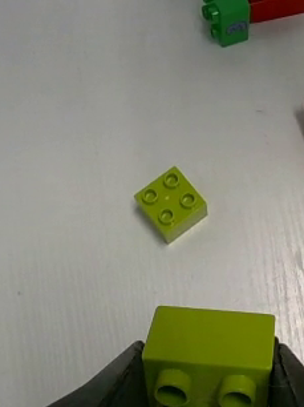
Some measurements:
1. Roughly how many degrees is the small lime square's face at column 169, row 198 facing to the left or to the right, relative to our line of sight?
7 degrees left
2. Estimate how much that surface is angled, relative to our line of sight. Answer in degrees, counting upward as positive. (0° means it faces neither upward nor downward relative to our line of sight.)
21
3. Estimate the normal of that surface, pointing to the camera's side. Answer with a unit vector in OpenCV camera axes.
x=-0.14, y=-0.34, z=-0.93
